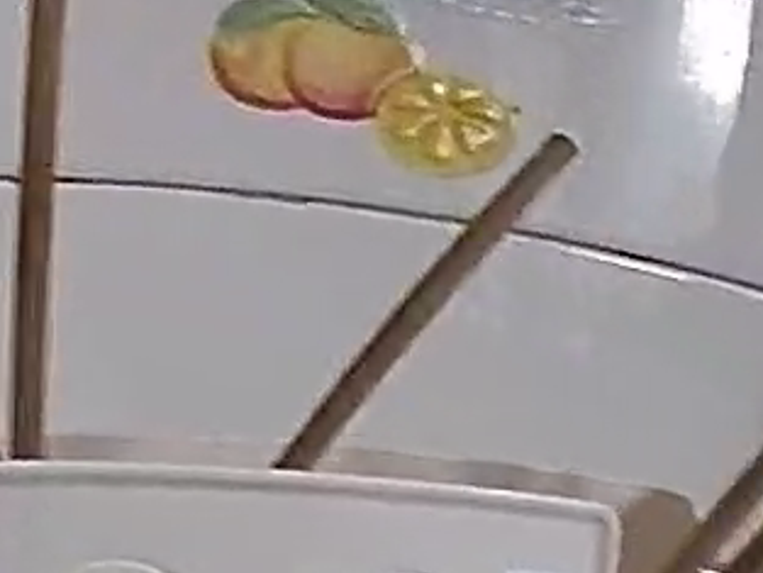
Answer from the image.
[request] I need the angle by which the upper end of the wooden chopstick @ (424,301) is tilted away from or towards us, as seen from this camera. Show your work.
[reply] Ends: upper (571,138); lower (284,472)
Axis, lower to upper (right, down, forward): [0.60, -0.80, 0.05]
Result: Away by 3°.
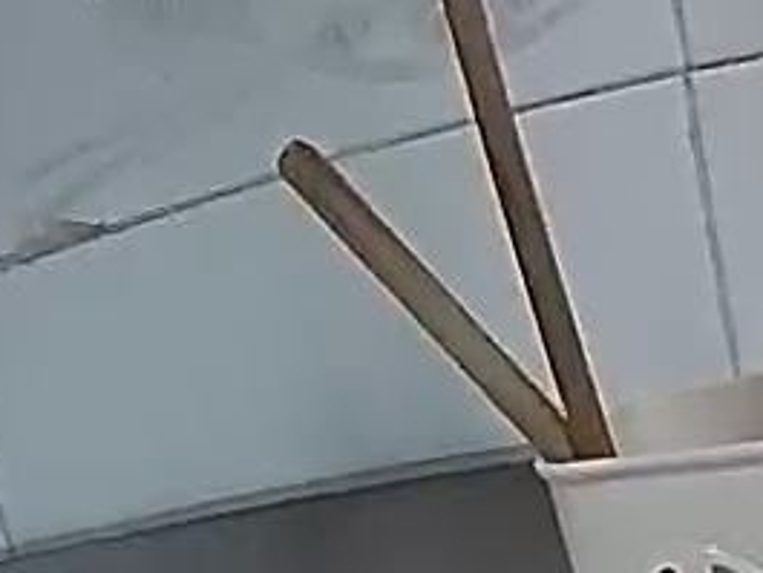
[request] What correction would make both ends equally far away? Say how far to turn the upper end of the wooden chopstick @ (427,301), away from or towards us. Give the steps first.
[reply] Ends: upper (285,145); lower (570,457)
Axis, lower to upper (right, down, forward): [-0.67, -0.73, -0.12]
Result: Turn it away from us by 9°.
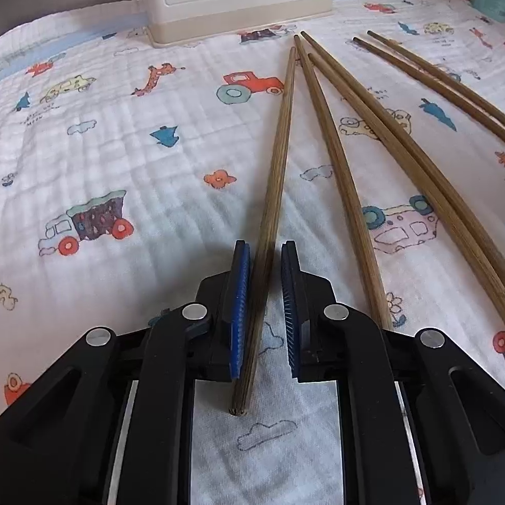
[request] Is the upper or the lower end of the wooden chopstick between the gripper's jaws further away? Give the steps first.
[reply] Ends: upper (293,47); lower (239,415)
Axis, lower to upper (right, down, forward): [0.15, -0.90, 0.40]
Result: Upper.
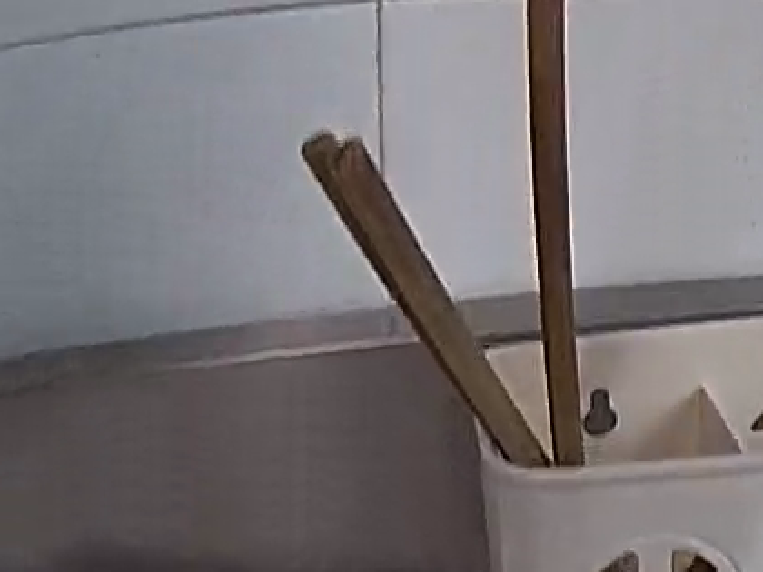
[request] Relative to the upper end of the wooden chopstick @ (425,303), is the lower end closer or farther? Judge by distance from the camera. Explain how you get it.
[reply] Ends: lower (538,472); upper (321,129)
Axis, upper to lower (right, down, forward): [0.44, 0.64, 0.63]
Result: Farther.
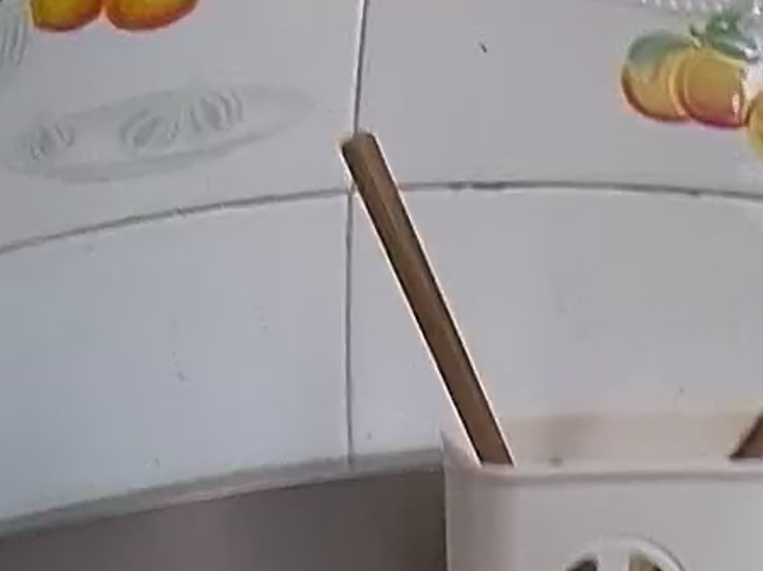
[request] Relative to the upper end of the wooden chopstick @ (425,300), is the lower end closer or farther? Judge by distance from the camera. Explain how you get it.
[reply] Ends: lower (500,469); upper (353,133)
Axis, upper to lower (right, down, forward): [0.40, 0.84, 0.38]
Result: Farther.
